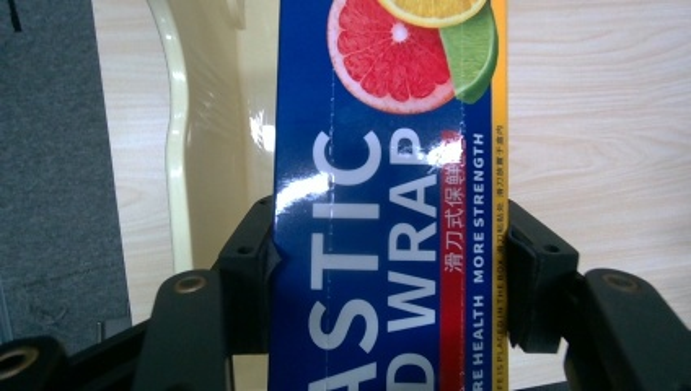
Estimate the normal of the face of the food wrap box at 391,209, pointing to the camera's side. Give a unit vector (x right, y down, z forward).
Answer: [0.02, -0.07, -1.00]
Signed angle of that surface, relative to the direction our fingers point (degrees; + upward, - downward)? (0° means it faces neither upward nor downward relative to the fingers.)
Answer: 22
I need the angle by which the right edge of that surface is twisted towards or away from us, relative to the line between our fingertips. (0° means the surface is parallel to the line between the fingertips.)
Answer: 1 degree away from us.
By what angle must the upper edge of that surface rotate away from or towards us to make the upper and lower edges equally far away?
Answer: Turn it 2 degrees towards us.
